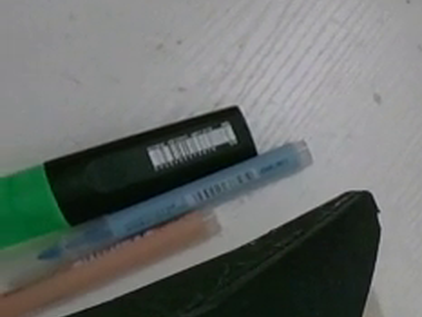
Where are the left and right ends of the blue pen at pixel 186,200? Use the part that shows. 39,258 and 309,151
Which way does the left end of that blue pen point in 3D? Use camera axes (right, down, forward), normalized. [-0.92, 0.39, 0.08]
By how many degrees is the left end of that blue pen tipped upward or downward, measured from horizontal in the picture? Down by 22 deg
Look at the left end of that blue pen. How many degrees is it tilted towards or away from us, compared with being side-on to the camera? Away by 7 deg
